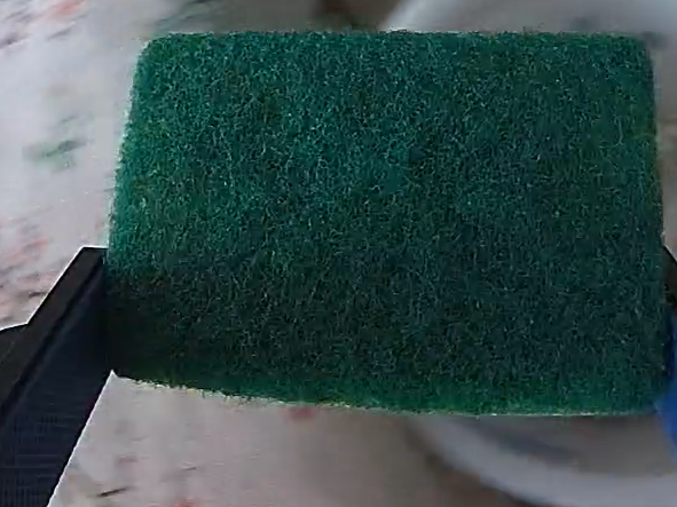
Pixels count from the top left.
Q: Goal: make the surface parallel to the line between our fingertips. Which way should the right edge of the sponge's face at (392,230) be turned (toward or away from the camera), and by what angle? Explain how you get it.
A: Normal (right, down, forward): (-0.16, -0.10, -0.98)
Line between the fingertips: (1.00, 0.01, -0.05)
Result: turn it 7° away from the camera
